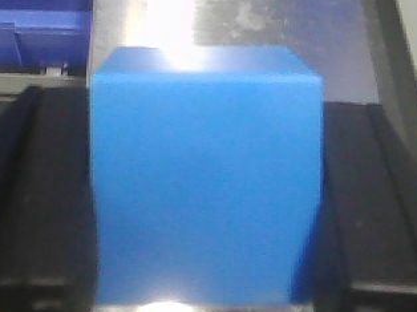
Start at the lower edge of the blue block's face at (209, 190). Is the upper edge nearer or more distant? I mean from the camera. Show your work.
Normal (right, down, forward): x=0.08, y=0.42, z=-0.90
Result: Nearer

